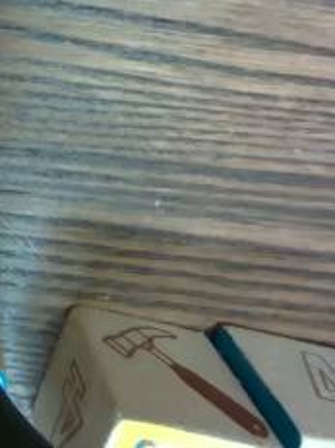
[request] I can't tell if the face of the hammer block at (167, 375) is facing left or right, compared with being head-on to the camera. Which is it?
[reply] right
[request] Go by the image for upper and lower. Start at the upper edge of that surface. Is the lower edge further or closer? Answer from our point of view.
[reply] closer
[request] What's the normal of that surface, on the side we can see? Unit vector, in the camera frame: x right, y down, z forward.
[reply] x=0.32, y=-0.88, z=-0.34
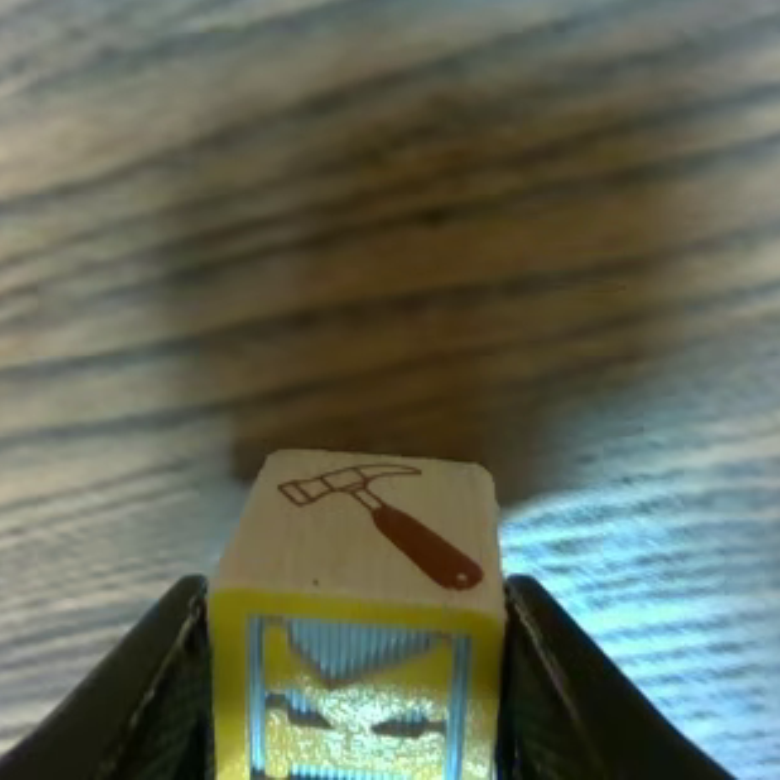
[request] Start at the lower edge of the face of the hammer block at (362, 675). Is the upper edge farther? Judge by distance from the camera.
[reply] nope
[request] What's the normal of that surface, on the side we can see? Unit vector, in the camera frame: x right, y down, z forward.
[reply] x=-0.05, y=0.27, z=-0.96
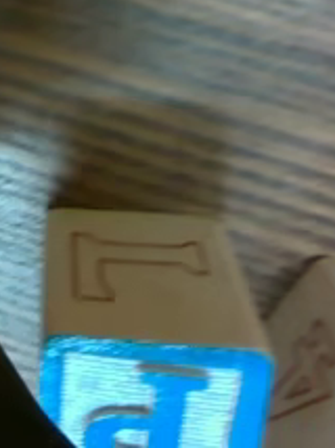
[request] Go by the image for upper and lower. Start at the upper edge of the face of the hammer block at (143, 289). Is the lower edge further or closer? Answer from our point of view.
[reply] closer
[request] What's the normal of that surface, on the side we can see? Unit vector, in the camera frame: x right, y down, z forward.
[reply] x=0.16, y=-0.82, z=-0.55
